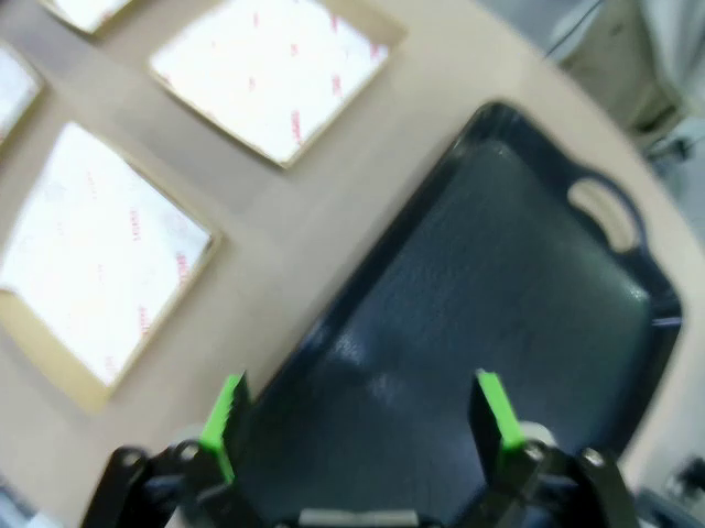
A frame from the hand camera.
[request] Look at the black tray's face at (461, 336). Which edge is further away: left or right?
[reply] right
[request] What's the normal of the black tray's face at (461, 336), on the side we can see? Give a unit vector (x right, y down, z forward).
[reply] [0.17, -0.09, -0.98]
